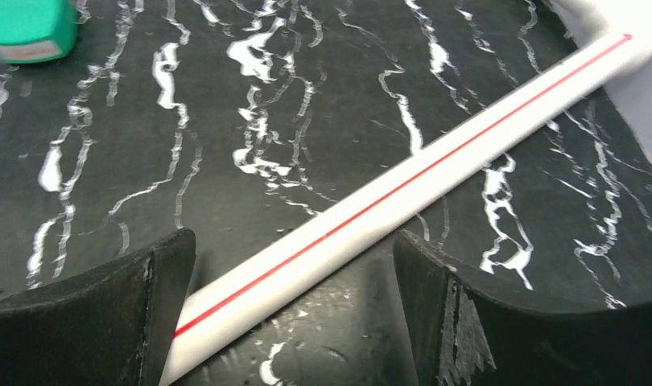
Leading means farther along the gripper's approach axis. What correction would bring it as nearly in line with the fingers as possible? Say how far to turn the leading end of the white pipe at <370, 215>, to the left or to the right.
turn it 56 degrees left
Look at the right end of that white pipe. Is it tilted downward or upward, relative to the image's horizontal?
up
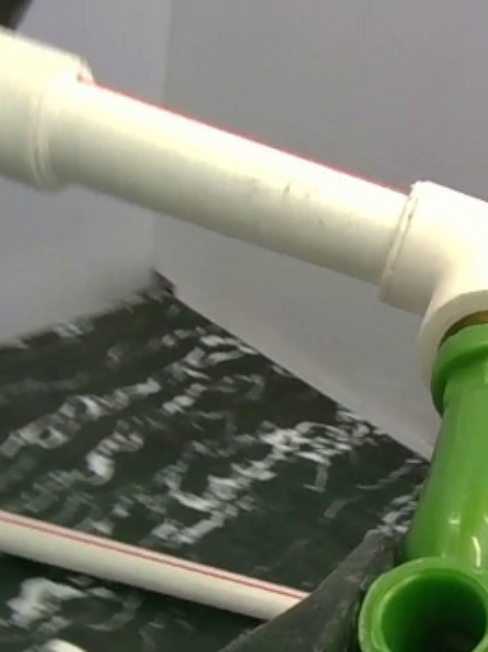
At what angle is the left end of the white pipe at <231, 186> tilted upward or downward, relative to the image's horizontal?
19 degrees up
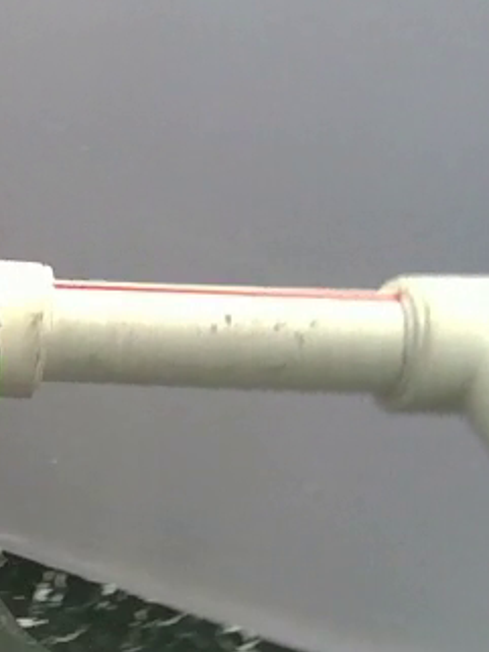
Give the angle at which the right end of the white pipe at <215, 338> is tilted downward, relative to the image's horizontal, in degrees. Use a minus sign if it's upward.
3
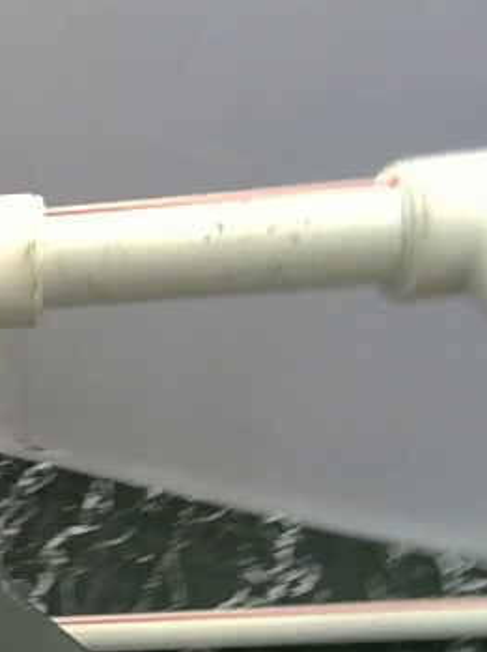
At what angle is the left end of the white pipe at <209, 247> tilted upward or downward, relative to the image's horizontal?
5 degrees down
